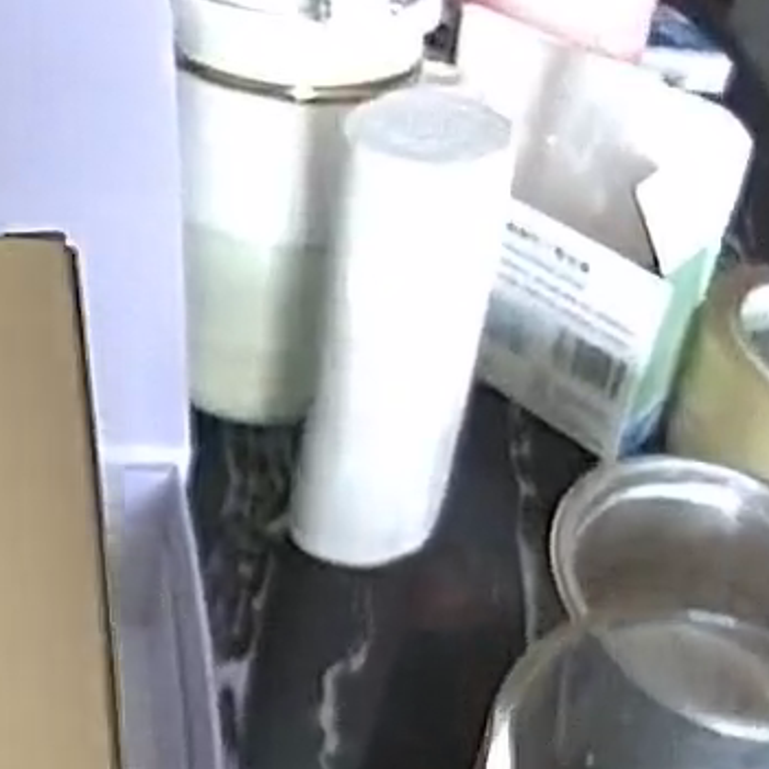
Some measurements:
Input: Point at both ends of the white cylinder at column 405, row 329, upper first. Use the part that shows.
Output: column 445, row 90 and column 353, row 567
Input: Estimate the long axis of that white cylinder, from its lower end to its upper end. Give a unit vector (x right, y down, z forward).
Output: (0.17, -0.81, -0.56)
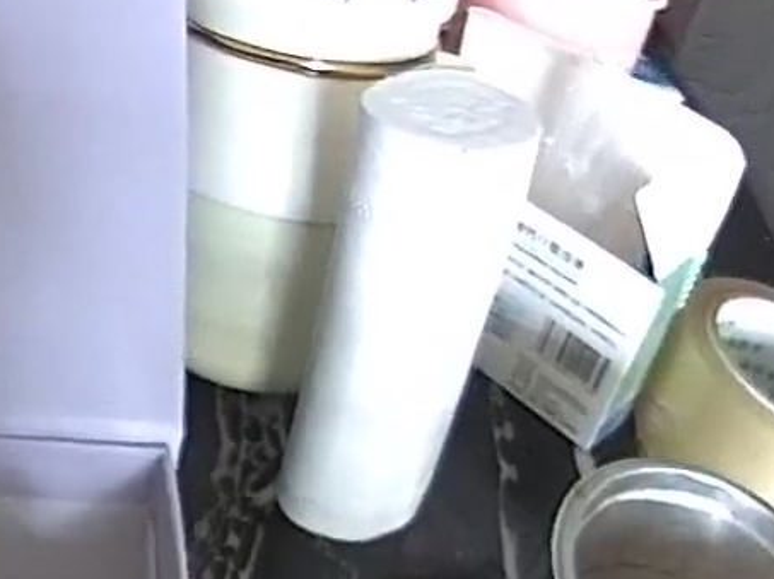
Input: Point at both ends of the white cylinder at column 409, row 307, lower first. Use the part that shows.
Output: column 342, row 543 and column 463, row 69
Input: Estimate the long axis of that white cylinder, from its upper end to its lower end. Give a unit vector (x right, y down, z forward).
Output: (-0.21, 0.82, 0.53)
